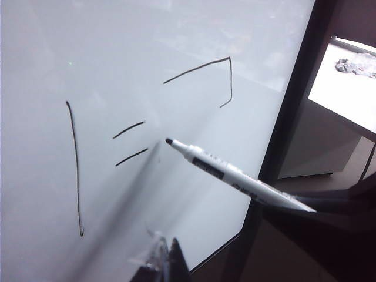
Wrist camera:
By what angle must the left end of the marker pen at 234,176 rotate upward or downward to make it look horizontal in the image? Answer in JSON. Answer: {"turn": "down", "degrees": 28}
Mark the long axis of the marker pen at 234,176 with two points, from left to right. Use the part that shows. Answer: 165,140 and 312,217
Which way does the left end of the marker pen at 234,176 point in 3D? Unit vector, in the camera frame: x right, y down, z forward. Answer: x=-0.87, y=-0.45, z=0.22
